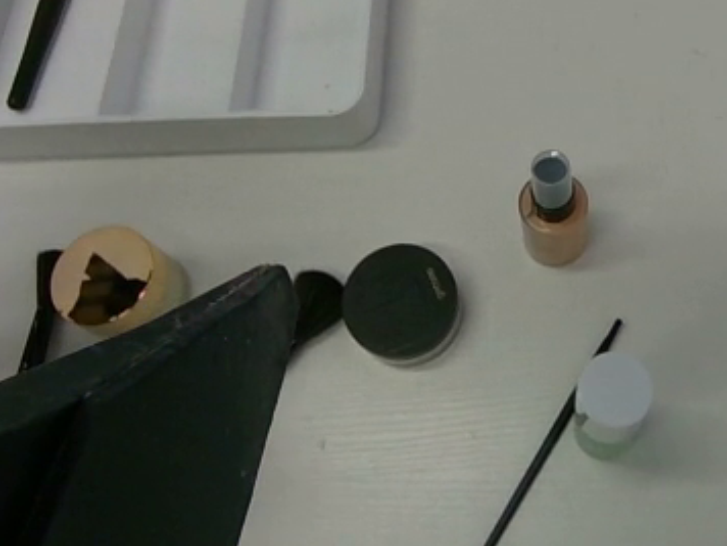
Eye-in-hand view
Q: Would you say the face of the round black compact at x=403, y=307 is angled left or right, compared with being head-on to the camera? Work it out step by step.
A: Normal (right, down, forward): [-0.25, -0.22, -0.94]
Result: left
